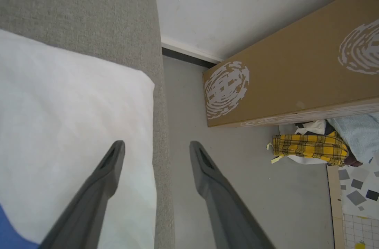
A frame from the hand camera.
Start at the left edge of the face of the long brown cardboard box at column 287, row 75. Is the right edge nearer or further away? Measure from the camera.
nearer
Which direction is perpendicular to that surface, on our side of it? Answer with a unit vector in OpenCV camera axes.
(-0.69, -0.05, -0.72)
